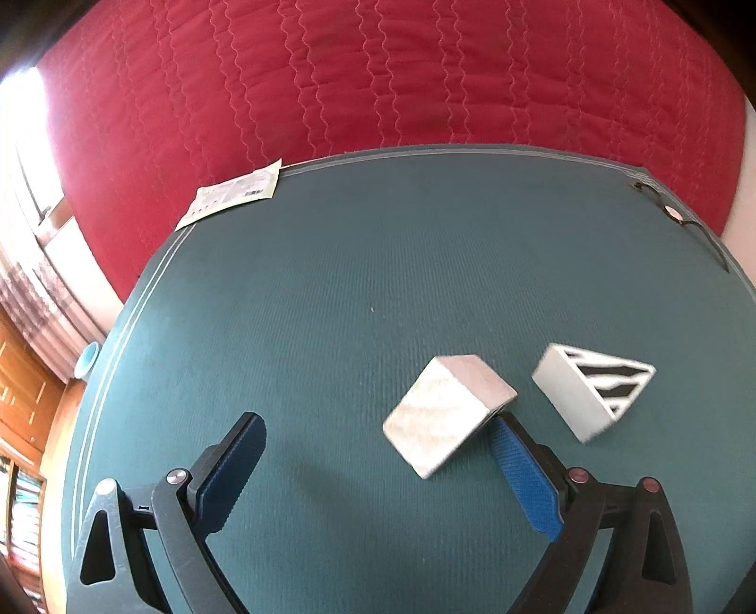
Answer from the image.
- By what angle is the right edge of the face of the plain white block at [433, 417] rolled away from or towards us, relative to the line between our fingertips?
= 48 degrees towards
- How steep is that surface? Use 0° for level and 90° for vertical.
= 44 degrees
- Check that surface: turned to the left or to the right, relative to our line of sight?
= left
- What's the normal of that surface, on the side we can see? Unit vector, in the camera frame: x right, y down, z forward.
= x=-0.74, y=-0.25, z=-0.62
